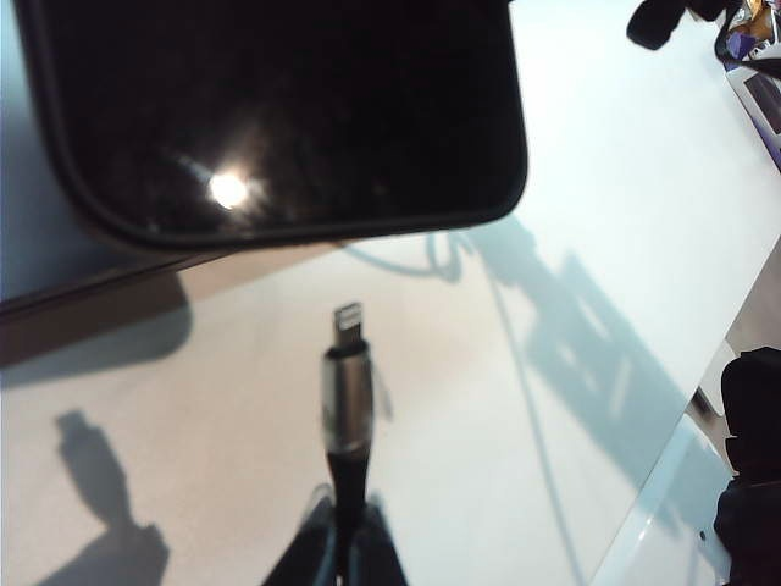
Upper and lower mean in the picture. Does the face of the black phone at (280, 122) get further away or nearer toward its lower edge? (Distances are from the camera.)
nearer
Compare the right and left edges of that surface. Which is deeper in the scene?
the right edge
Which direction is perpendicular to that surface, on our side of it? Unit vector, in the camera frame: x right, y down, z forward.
[0.51, -0.12, -0.85]
